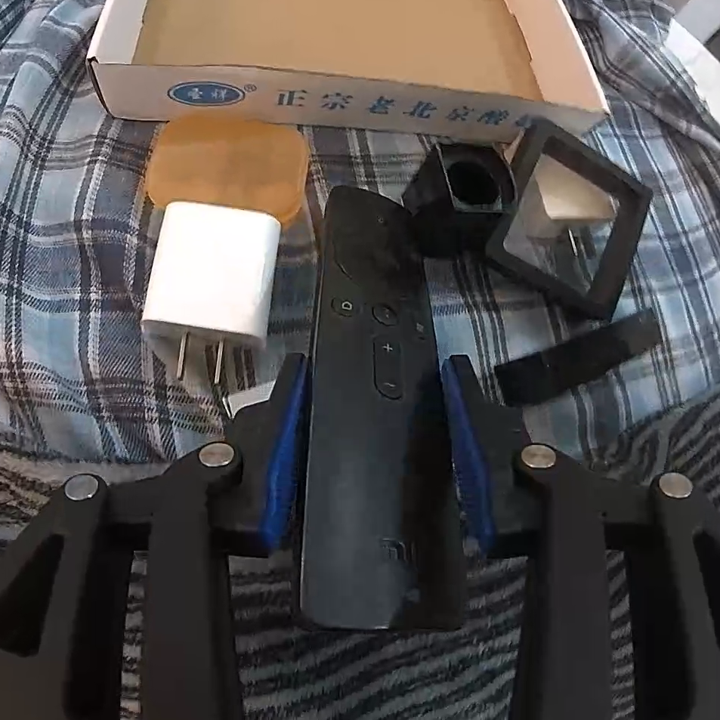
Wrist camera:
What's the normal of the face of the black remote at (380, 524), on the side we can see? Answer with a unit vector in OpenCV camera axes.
x=0.32, y=-0.61, z=-0.72
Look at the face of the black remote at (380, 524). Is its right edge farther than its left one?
yep
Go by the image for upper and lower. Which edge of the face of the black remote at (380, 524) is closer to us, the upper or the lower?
lower
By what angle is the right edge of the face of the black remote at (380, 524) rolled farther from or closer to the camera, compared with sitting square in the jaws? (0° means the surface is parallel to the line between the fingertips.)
19° farther
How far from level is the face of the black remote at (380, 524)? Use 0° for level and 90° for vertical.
30°
